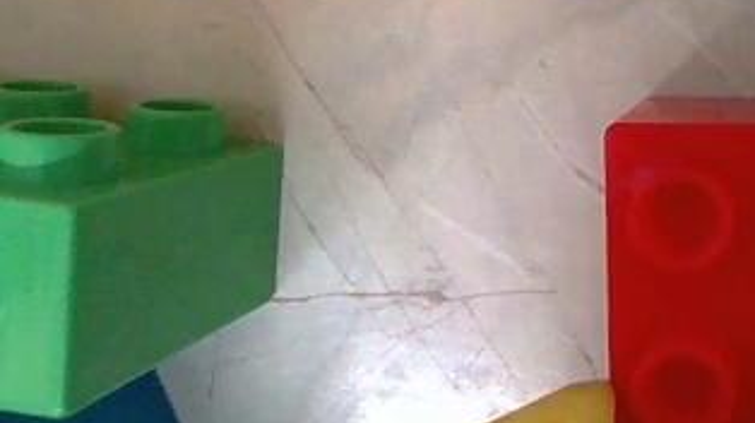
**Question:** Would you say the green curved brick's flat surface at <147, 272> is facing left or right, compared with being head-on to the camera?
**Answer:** right

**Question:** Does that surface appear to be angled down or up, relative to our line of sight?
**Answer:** down

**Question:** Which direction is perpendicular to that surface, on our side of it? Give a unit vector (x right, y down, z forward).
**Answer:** [0.90, 0.19, -0.39]

